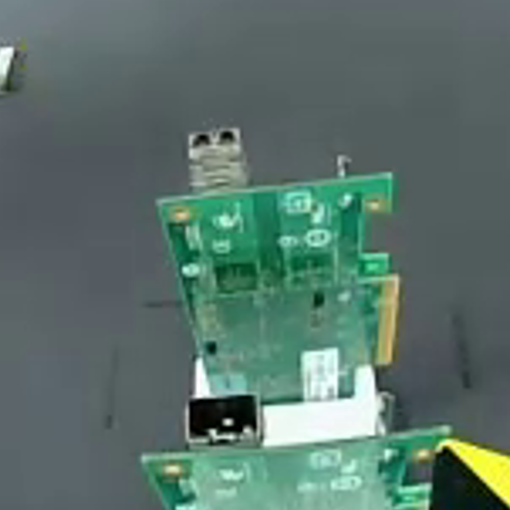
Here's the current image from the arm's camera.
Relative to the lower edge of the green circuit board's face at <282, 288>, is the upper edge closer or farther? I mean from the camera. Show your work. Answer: Normal (right, down, forward): [0.06, 0.75, -0.65]
Result: closer
